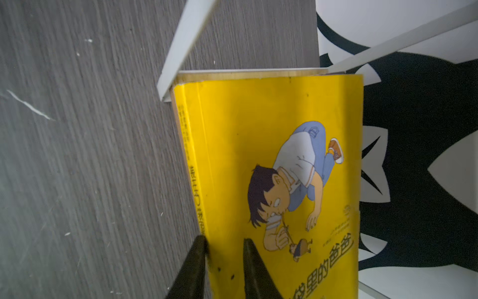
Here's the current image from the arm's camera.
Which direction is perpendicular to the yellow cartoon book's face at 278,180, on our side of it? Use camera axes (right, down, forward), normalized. (0.51, 0.07, -0.86)
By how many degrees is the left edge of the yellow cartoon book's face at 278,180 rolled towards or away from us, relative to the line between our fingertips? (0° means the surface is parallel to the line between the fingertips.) 26° towards us
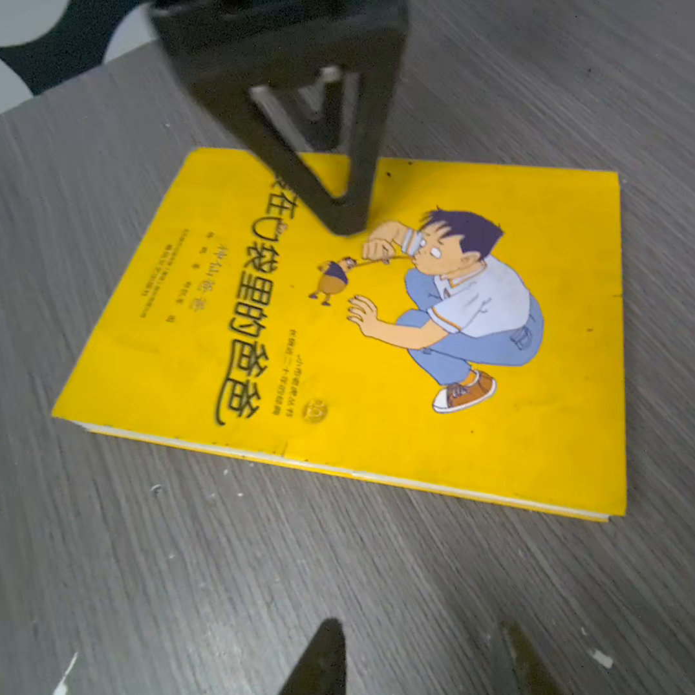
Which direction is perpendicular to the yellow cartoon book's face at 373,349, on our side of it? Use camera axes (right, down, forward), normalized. (-0.22, -0.49, -0.84)
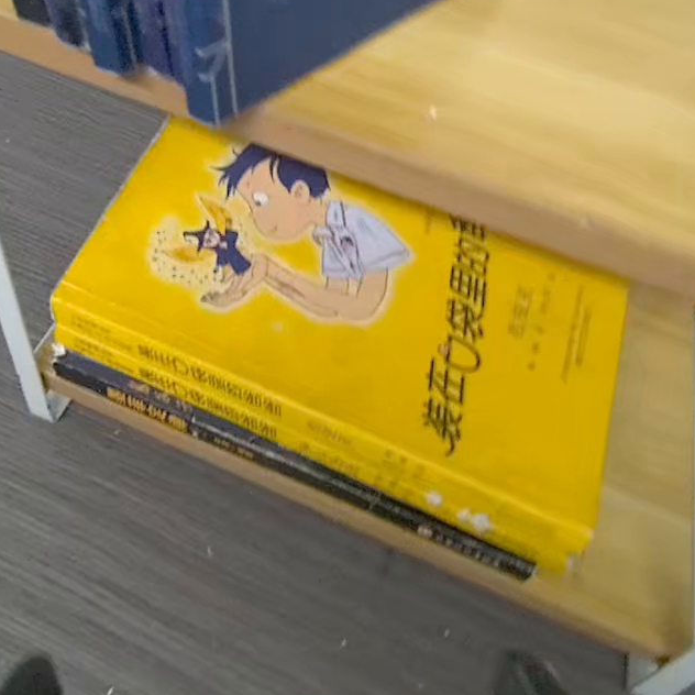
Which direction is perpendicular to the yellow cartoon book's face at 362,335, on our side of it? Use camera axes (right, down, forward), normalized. (0.15, -0.50, -0.85)
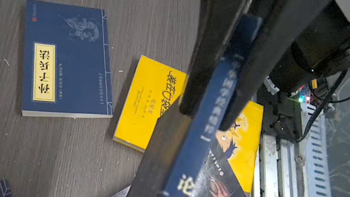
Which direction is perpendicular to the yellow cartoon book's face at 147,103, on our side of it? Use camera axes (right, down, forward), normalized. (0.41, -0.49, -0.77)
